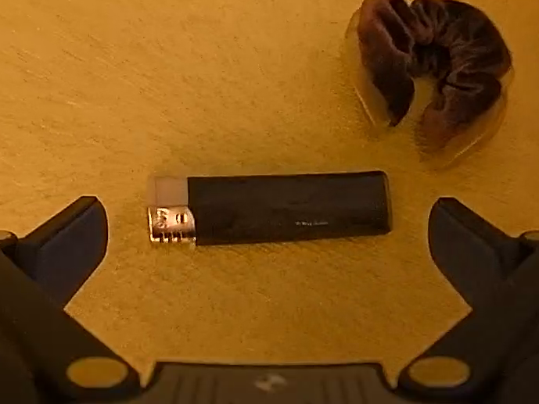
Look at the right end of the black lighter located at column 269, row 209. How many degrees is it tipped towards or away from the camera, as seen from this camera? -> 10 degrees away.
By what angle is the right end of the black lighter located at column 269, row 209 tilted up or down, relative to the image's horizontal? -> 2 degrees up.
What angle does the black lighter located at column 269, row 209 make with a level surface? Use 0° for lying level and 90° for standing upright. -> 1 degree.
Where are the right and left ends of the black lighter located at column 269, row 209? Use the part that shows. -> column 390, row 203 and column 148, row 212
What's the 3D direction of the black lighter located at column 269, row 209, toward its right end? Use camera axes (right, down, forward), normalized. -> x=0.99, y=-0.04, z=0.17
